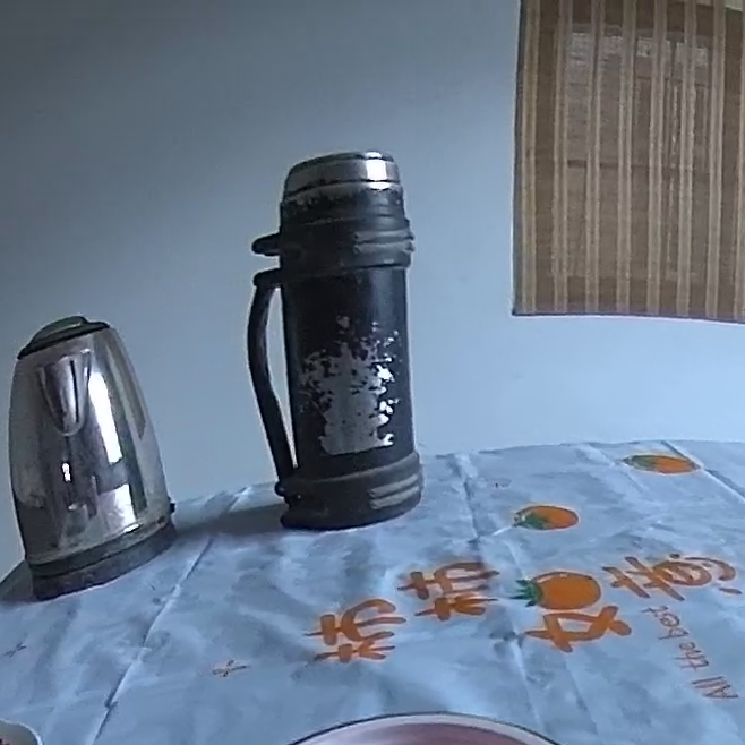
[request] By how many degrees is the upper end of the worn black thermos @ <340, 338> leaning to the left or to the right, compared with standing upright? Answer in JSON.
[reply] {"direction": "right", "degrees": 4}
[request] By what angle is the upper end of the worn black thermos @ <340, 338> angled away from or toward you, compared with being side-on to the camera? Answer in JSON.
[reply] {"direction": "toward", "degrees": 2}
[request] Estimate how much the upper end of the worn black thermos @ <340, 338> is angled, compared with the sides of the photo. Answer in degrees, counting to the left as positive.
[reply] -1
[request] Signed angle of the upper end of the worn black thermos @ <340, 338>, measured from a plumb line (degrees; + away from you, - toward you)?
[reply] 0
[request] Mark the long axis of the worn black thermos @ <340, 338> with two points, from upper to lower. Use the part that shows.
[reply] <350, 151> and <345, 528>
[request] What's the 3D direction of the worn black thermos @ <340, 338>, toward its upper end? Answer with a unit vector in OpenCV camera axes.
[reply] x=-0.03, y=-1.00, z=-0.08
